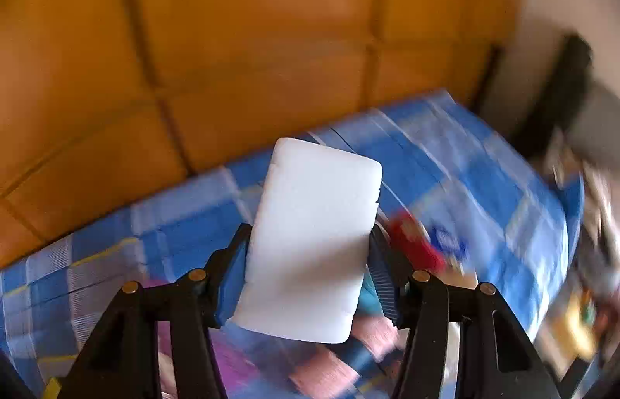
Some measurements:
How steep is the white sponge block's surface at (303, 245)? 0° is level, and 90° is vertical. 26 degrees.
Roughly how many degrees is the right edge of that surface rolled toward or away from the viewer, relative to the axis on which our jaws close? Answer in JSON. {"direction": "away", "degrees": 3}
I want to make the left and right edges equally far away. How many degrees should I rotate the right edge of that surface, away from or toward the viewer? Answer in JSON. {"turn": "toward", "degrees": 2}
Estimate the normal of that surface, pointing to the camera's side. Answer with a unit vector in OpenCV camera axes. [0.07, -0.15, -0.99]
